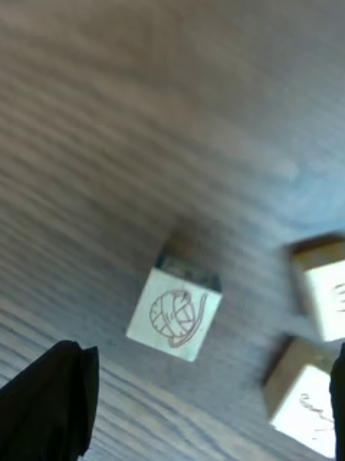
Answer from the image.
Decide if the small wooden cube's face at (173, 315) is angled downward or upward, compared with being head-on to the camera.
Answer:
down
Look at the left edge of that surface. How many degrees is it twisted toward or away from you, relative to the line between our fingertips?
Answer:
0°
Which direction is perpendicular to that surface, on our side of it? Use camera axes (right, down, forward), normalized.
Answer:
[-0.06, 0.13, -0.99]
